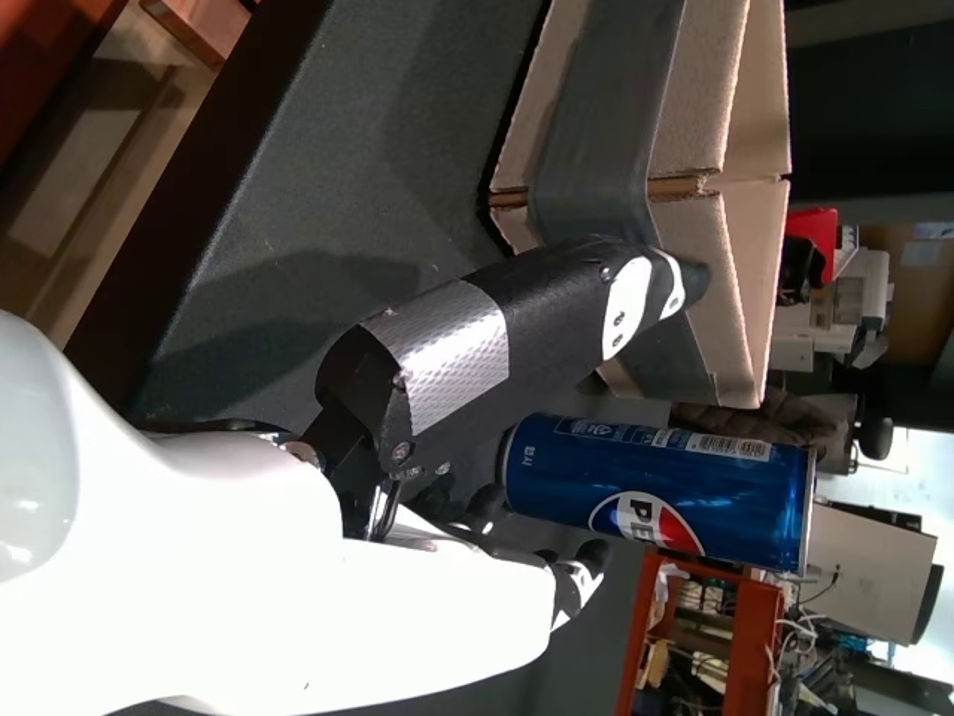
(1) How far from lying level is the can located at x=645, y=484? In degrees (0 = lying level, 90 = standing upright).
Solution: 88 degrees.
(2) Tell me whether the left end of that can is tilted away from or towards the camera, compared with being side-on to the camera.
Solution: Away.
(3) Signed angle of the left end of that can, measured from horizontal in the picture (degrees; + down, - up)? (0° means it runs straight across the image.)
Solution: -11
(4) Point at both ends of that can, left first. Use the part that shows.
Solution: x=500, y=456 and x=810, y=517
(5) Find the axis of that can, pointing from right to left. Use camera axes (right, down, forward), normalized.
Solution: (-0.85, -0.09, 0.51)
